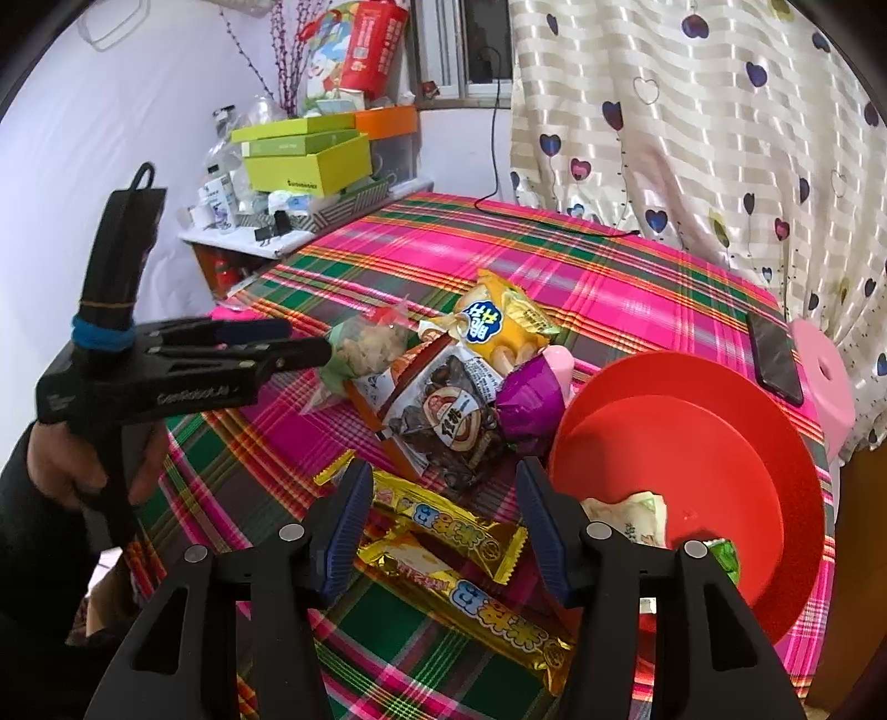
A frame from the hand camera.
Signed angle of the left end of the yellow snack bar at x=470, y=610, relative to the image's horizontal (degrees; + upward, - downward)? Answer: 34
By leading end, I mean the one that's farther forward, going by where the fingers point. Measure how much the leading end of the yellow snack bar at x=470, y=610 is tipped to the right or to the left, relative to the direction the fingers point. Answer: left by 53°
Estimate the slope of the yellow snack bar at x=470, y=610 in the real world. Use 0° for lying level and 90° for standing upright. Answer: 2°
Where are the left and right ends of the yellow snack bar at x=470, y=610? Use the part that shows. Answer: x=372, y=534 and x=576, y=670
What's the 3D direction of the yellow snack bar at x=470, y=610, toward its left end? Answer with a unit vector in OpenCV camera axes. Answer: (-0.78, -0.38, 0.51)
